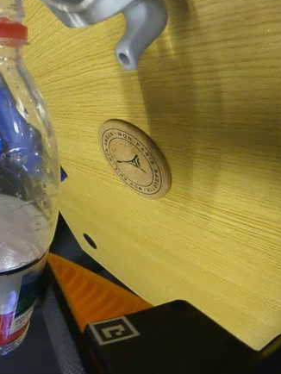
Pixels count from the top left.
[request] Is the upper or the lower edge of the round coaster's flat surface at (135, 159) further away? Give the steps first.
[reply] Normal (right, down, forward): (-0.65, 0.61, -0.45)
Result: Lower.
